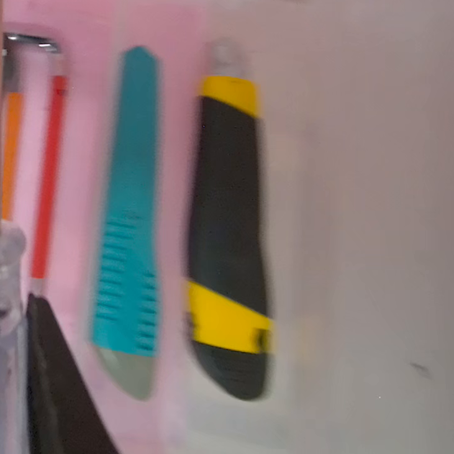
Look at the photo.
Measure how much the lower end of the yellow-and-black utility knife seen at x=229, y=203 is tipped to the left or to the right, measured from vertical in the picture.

to the right by 1 deg

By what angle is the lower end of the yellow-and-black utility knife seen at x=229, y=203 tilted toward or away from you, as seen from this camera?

toward me by 3 deg

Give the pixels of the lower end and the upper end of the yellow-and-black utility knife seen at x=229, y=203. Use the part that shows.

x=231, y=396 and x=227, y=39

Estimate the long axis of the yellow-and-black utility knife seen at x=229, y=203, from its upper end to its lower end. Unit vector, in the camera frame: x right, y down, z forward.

(-0.06, 1.00, -0.01)

